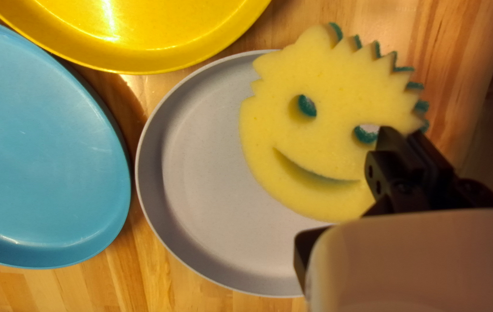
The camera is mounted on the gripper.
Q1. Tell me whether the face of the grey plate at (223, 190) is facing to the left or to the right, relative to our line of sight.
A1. left

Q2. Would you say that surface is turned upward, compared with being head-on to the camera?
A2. no

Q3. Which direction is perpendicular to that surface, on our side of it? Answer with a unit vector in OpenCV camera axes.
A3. (-0.12, 0.43, -0.89)

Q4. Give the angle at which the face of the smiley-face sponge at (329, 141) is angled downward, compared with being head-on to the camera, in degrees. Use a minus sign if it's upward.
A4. 19

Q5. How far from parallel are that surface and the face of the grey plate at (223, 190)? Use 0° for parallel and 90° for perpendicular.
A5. 15°

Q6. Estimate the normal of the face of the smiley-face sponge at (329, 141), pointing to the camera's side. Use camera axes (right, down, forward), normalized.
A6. (-0.36, 0.37, -0.85)

